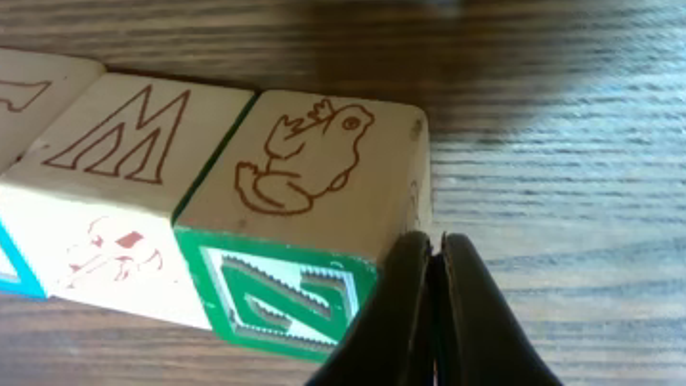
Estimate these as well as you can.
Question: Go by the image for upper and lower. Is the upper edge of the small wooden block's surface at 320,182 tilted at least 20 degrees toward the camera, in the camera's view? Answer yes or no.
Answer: No

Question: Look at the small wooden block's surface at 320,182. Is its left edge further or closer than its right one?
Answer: Further

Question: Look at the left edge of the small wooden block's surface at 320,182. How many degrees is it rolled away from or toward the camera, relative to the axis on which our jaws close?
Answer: Away by 1 degree

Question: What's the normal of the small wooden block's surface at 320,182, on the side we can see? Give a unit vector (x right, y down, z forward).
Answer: (-0.10, -0.65, -0.76)

